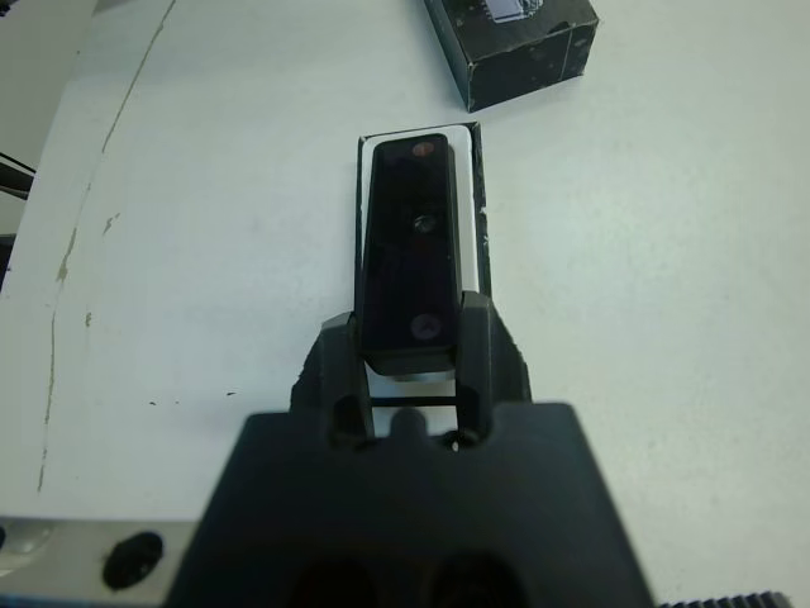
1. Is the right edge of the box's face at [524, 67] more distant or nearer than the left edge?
More distant.
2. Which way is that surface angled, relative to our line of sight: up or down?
Down.
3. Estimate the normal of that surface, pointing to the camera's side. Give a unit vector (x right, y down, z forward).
[0.25, 0.90, -0.35]
